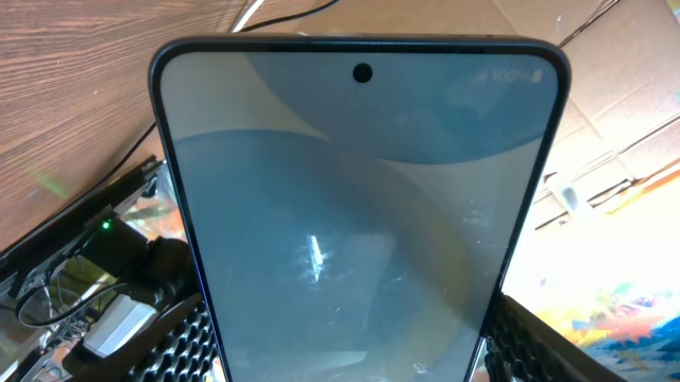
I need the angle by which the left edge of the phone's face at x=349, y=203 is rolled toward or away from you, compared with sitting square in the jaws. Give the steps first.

Normal (right, down, forward): (0.02, 0.42, -0.91)
Line between the fingertips: (1.00, 0.01, 0.00)
Result: toward me by 2°

